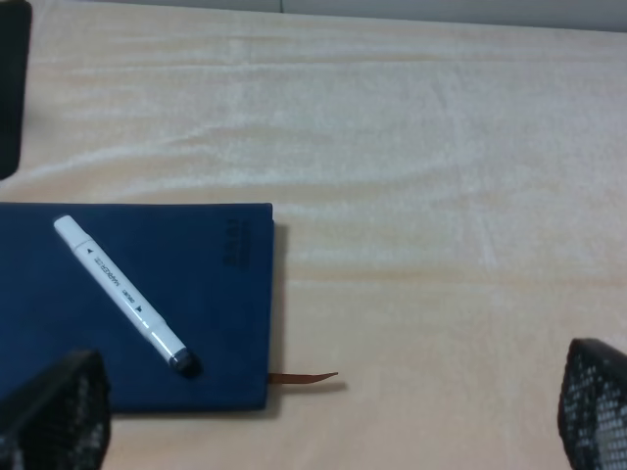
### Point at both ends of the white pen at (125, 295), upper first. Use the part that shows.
(58, 218) and (189, 368)

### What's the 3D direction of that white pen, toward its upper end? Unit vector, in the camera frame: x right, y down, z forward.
[-0.68, -0.58, 0.44]

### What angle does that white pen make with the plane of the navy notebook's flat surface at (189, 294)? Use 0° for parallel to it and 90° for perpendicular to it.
1°

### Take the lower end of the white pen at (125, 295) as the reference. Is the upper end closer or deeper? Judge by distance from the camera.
deeper

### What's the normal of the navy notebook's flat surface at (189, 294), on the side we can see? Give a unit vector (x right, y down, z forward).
[0.00, -0.59, -0.81]

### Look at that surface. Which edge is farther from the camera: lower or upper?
the upper edge

